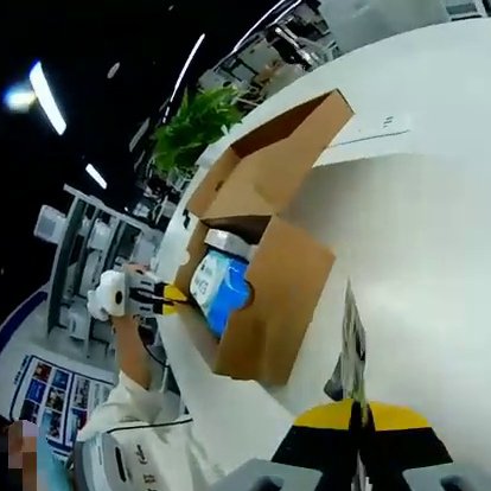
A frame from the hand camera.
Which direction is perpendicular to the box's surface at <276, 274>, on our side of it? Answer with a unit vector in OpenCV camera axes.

[0.43, 0.12, -0.89]

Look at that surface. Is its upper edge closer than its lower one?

yes

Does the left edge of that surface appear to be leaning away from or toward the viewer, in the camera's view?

toward the viewer

